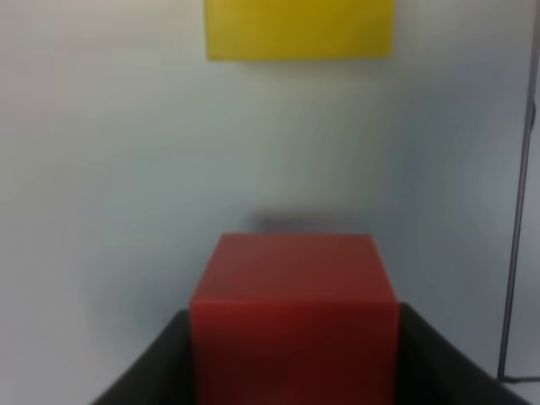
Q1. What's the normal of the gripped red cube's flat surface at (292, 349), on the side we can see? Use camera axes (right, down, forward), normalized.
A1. x=-0.02, y=0.23, z=-0.97

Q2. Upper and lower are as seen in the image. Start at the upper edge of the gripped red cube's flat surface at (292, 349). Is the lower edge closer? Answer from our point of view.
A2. Nope.

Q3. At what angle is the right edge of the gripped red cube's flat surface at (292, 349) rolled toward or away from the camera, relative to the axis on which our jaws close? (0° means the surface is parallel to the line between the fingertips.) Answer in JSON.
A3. {"direction": "toward", "degrees": 3}

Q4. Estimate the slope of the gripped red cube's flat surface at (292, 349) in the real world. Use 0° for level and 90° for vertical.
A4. 5°.

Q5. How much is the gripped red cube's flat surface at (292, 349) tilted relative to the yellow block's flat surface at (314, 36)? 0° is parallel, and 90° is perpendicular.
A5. 4°.

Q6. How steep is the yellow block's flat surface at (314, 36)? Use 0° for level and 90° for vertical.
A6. 1°.

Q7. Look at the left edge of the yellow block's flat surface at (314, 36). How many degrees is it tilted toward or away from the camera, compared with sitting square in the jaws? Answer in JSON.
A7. {"direction": "toward", "degrees": 1}

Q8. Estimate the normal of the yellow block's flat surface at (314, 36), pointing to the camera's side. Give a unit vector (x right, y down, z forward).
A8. x=0.05, y=0.27, z=-0.96

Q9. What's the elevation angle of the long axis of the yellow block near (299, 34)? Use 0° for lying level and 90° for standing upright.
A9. 1°.

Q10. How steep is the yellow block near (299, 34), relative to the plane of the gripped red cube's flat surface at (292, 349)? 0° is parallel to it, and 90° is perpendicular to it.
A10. 3°.

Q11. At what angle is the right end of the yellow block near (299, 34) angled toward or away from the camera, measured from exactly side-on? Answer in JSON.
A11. {"direction": "away", "degrees": 5}

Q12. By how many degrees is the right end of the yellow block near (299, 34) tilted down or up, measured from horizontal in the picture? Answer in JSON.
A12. {"direction": "down", "degrees": 1}

